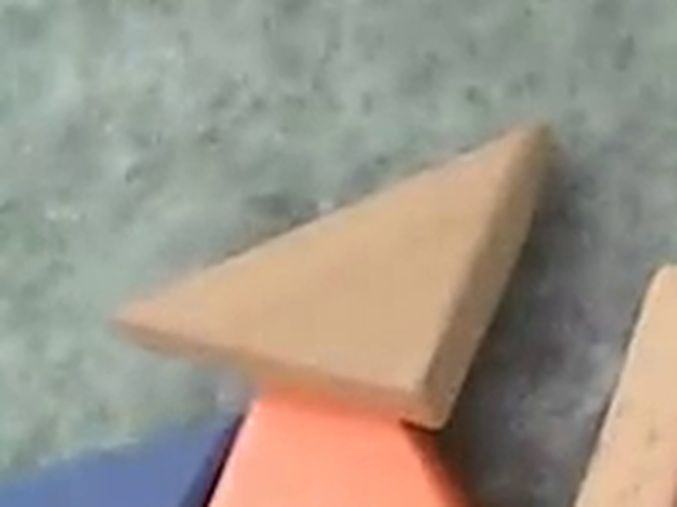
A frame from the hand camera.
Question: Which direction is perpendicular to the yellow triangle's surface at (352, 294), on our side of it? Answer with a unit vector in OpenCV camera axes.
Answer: (-0.39, -0.49, -0.78)

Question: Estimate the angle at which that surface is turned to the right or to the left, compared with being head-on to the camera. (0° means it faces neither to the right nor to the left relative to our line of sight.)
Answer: 26° to the left

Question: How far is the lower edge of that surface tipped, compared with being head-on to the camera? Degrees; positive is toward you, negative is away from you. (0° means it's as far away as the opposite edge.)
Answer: 31

